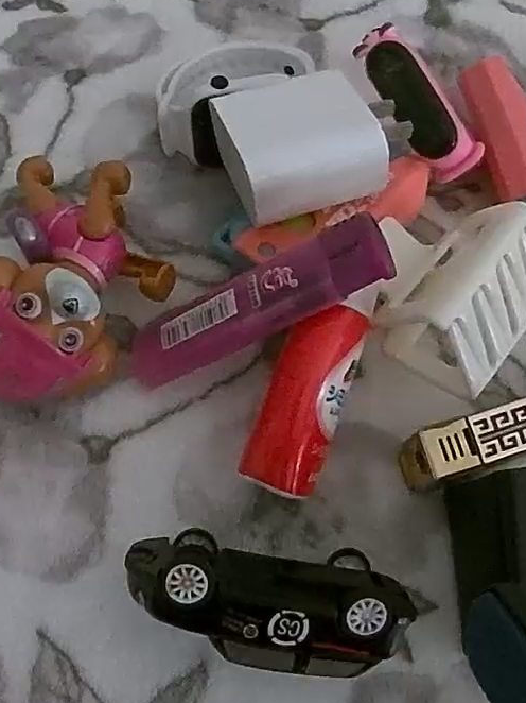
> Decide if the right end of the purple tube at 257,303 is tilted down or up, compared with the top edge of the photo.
up
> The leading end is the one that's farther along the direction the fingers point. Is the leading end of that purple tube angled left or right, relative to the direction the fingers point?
left
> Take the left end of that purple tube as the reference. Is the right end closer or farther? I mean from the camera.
closer
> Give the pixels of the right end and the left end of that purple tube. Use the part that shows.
385,240 and 130,368
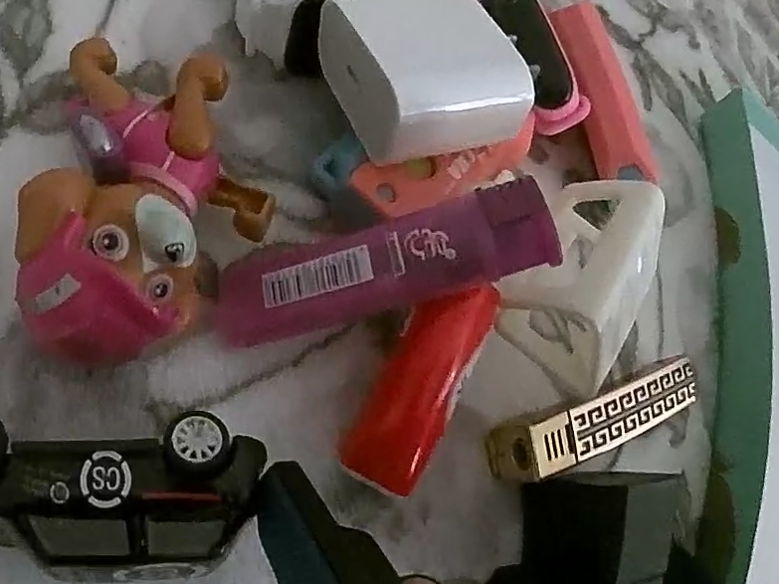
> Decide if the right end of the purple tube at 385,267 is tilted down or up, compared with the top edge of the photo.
up
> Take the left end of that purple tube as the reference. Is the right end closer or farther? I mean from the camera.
closer
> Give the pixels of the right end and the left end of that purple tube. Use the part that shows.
552,217 and 214,316
